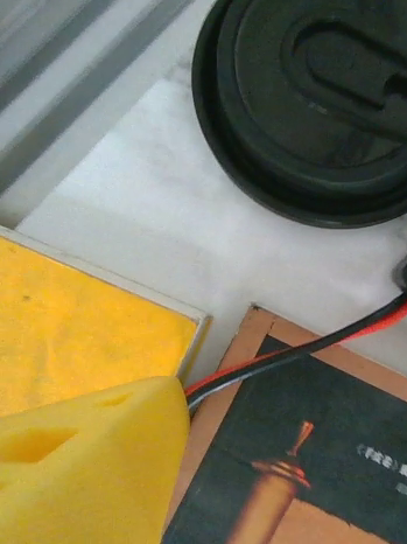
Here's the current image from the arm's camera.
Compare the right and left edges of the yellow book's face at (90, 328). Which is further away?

left

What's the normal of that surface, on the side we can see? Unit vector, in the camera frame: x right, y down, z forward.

[-0.28, -0.02, -0.96]

